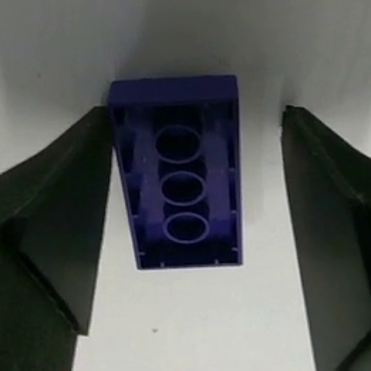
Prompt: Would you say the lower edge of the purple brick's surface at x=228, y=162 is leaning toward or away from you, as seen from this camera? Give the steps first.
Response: Normal (right, down, forward): (0.00, 0.72, -0.69)
Result: away

